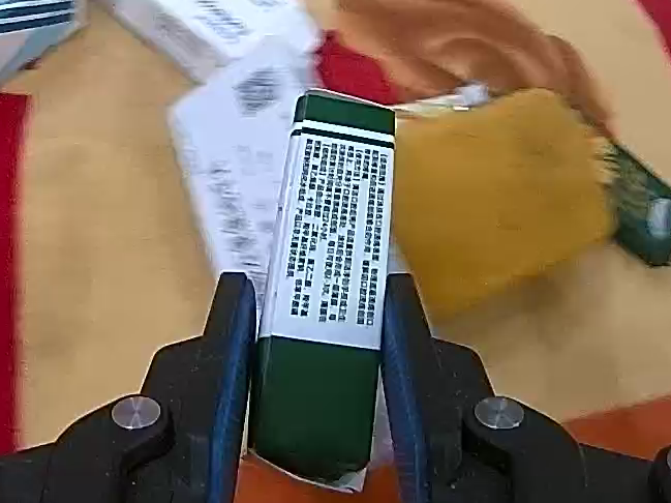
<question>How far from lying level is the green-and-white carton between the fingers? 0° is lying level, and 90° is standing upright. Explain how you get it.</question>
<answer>Ends: upper (340, 91); lower (308, 490)
Axis, lower to upper (right, down, forward): x=0.07, y=-0.94, z=0.34
Up: x=0.31, y=-0.40, z=-0.86
Result: 6 deg</answer>
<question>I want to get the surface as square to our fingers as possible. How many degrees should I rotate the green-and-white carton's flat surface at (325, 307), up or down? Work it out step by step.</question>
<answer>Normal (right, down, forward): x=0.22, y=-0.31, z=-0.92
Fingers: x=-0.04, y=-0.42, z=0.90
Result: turn it down by 44 deg</answer>
